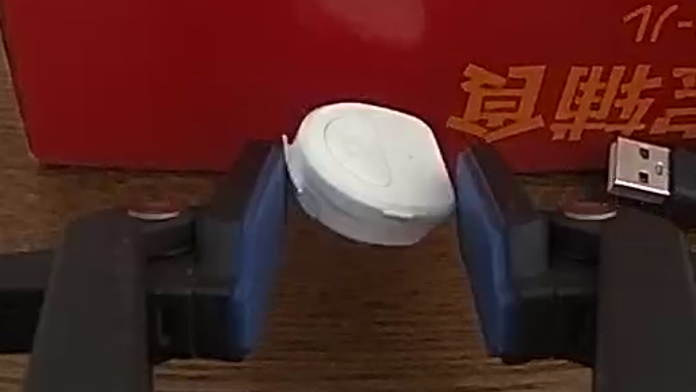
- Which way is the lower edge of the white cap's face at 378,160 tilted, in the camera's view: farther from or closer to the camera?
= closer
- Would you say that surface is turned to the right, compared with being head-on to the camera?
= yes
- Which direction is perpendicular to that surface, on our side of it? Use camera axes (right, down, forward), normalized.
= (0.26, -0.64, -0.72)
